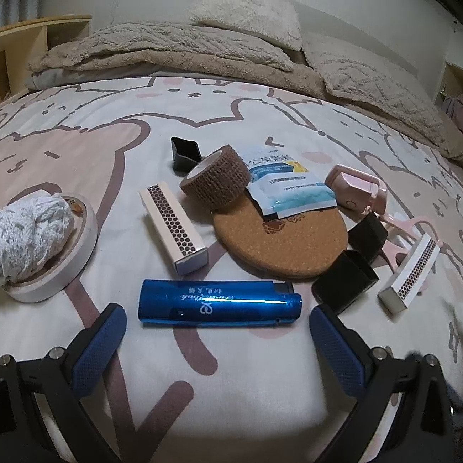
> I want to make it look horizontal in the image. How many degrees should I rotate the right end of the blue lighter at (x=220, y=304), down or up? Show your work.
Ends: right (x=302, y=299); left (x=138, y=304)
Result: Turn it 2 degrees down
